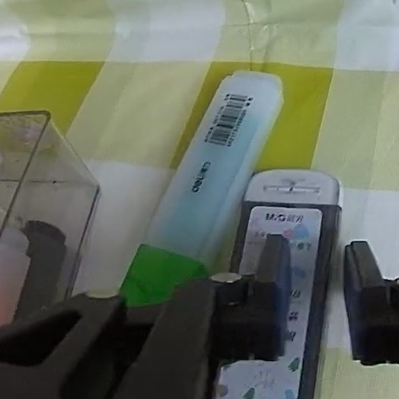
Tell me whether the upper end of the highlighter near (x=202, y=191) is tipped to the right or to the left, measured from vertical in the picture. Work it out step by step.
Ends: upper (x=265, y=70); lower (x=142, y=312)
Result: To the right.
